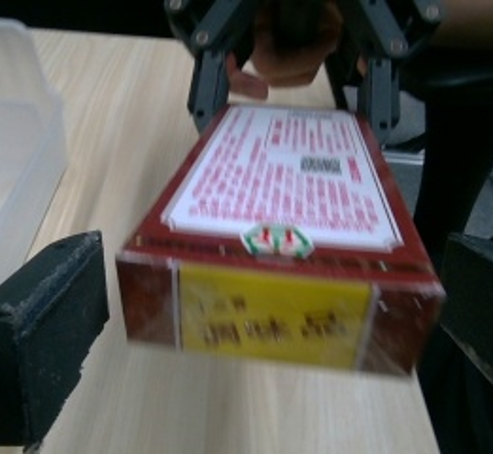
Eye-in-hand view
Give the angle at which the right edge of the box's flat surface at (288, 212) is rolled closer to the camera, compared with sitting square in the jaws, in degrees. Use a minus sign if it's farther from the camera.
0

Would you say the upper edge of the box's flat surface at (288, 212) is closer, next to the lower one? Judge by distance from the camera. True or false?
false

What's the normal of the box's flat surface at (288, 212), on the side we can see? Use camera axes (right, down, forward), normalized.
x=0.01, y=-0.84, z=-0.54

